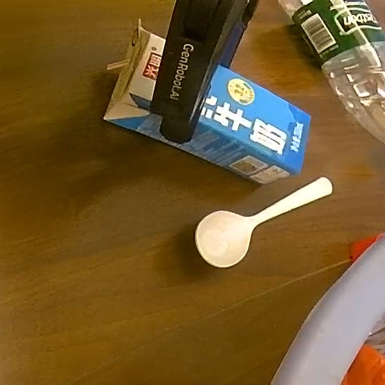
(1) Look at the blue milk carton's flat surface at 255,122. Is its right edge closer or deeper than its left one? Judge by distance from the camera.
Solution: deeper
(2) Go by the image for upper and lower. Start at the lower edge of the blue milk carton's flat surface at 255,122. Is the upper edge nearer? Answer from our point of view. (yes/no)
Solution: no
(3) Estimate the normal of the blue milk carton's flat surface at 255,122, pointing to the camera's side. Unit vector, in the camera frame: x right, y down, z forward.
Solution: [0.51, -0.34, -0.79]
